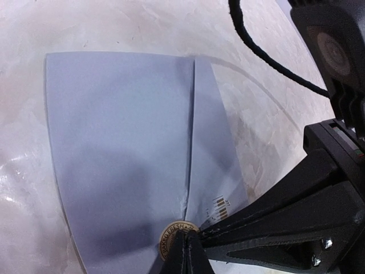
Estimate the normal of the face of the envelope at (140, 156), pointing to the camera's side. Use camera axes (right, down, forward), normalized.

x=0.54, y=-0.24, z=-0.80

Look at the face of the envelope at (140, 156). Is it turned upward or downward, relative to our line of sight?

Up

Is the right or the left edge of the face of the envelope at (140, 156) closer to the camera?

Left

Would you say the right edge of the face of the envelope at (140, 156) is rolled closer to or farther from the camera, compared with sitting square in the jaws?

Farther

